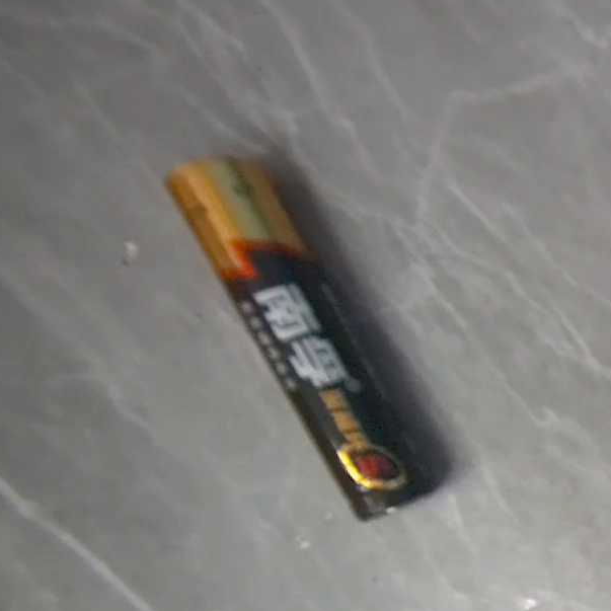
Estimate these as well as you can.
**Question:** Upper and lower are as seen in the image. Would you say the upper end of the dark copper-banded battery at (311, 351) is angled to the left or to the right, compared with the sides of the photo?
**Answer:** to the left

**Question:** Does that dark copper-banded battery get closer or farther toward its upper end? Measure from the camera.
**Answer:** farther

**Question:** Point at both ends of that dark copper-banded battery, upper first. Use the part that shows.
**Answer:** (207, 158) and (396, 508)

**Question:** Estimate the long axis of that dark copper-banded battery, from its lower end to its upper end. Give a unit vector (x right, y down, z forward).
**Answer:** [-0.34, -0.88, 0.33]

